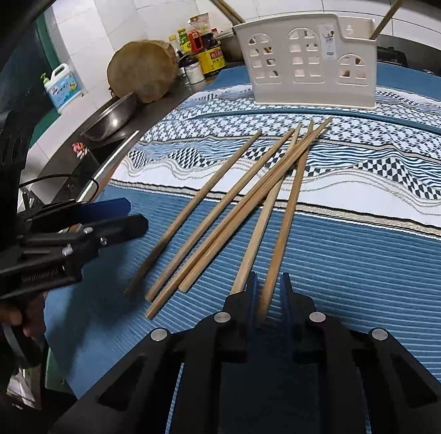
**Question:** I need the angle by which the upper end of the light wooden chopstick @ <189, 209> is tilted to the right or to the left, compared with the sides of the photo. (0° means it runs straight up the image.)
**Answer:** To the right by 39°

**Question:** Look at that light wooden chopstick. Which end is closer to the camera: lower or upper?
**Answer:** The lower end

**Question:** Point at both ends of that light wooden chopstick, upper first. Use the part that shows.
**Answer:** <261, 130> and <127, 295>

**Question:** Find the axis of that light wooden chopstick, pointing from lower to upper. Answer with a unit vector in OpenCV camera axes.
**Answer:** x=0.59, y=-0.76, z=0.28

